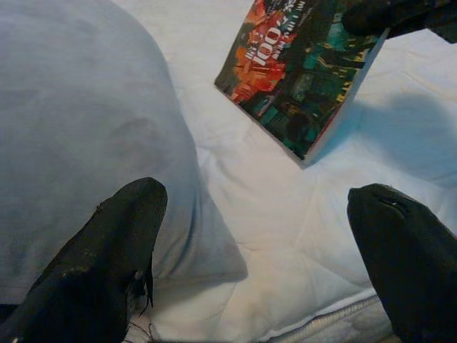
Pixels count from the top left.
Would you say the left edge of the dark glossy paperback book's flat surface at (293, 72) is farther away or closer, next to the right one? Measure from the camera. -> Farther away
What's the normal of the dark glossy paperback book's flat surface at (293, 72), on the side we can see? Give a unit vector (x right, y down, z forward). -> x=-0.82, y=-0.01, z=-0.57
